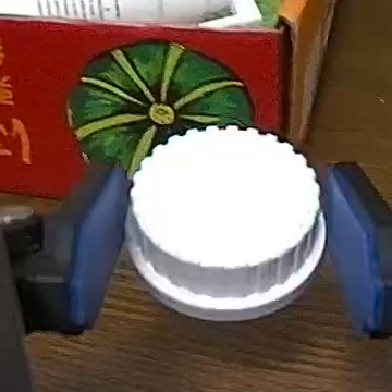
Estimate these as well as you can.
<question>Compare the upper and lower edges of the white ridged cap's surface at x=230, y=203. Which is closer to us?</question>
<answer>lower</answer>
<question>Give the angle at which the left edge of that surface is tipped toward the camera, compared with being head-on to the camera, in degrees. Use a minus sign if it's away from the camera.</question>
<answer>2</answer>
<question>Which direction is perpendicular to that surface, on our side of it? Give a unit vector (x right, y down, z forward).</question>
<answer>(-0.01, -0.60, -0.80)</answer>
